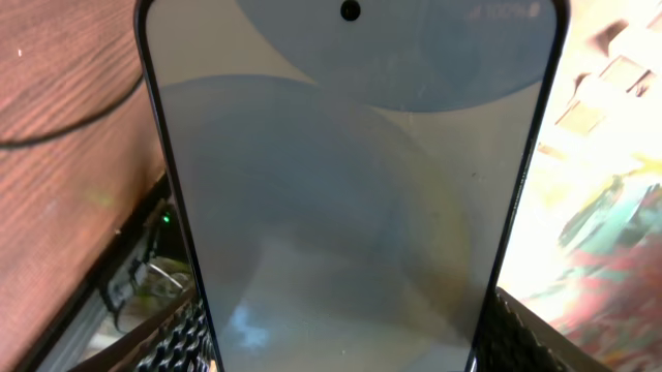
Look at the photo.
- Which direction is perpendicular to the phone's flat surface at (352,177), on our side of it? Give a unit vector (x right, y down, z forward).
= (-0.04, 0.41, -0.91)
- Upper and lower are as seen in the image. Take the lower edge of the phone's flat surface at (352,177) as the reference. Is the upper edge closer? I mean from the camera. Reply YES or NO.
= YES
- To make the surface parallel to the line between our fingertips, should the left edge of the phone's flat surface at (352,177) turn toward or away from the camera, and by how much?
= turn it toward the camera by 2 degrees
